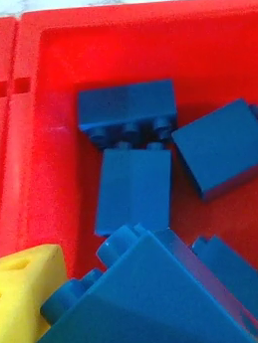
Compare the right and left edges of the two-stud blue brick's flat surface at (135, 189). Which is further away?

the left edge

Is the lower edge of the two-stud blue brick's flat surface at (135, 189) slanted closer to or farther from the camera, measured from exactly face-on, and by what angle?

closer to the camera by 15°

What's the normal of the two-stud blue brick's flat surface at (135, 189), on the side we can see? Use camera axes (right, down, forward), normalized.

x=-0.18, y=-0.29, z=-0.94

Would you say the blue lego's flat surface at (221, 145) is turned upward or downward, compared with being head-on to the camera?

upward

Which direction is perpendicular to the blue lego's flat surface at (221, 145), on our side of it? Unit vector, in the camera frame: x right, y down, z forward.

x=-0.16, y=-0.24, z=-0.96

